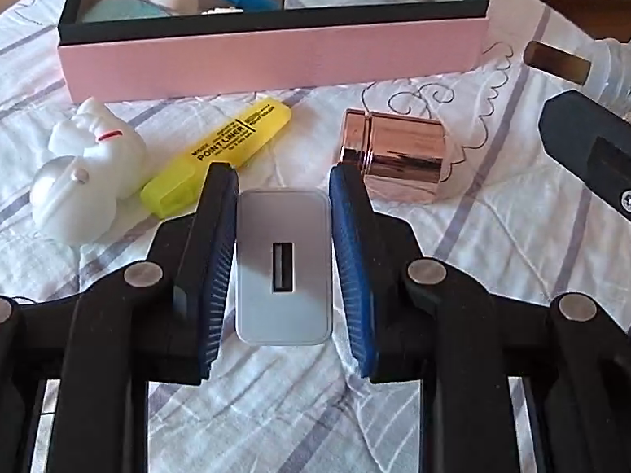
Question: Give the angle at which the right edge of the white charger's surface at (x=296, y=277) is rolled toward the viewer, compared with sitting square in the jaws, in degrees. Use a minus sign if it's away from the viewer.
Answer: 1

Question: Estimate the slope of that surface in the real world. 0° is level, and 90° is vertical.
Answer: 19 degrees

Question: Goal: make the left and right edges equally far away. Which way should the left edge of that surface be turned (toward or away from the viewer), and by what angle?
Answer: turn it away from the viewer by 2 degrees

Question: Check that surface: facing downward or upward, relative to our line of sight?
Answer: up

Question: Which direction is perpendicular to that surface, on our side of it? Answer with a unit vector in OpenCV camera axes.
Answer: (0.07, -0.23, -0.97)

